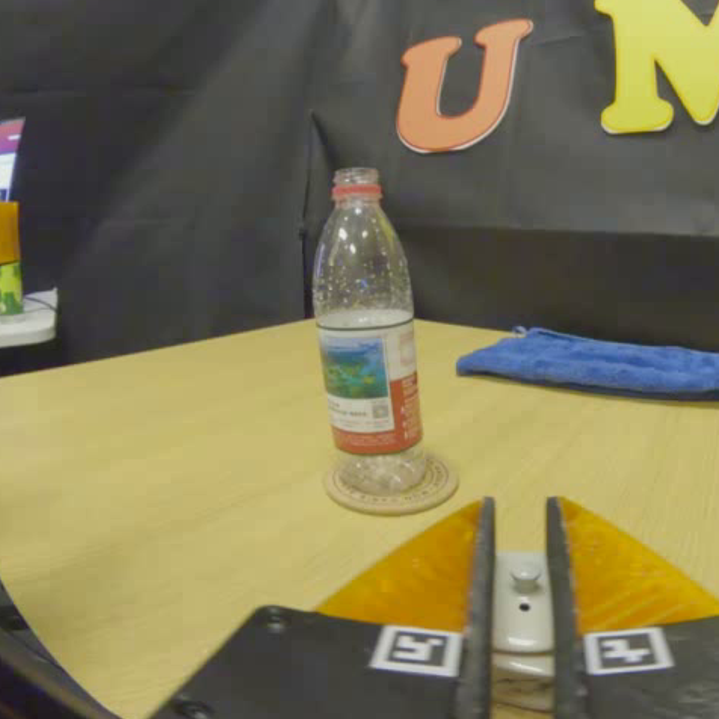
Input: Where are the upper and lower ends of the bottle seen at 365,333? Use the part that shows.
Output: 360,168 and 386,496
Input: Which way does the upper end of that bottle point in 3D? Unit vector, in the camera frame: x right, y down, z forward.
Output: (-0.07, -0.99, -0.14)
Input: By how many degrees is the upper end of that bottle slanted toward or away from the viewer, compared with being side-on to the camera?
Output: 5 degrees toward the viewer
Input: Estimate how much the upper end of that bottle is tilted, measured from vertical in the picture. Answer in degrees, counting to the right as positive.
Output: -4
